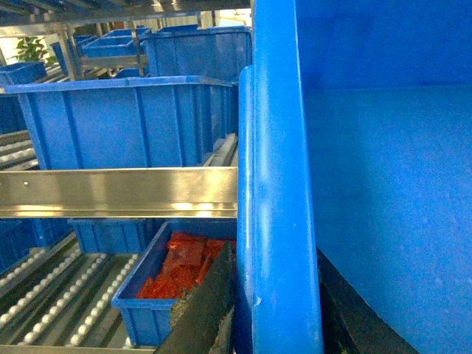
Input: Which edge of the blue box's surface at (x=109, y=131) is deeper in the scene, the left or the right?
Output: left
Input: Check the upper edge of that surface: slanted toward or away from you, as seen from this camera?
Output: toward
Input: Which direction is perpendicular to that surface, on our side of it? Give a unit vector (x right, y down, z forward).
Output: x=-0.09, y=0.44, z=-0.89
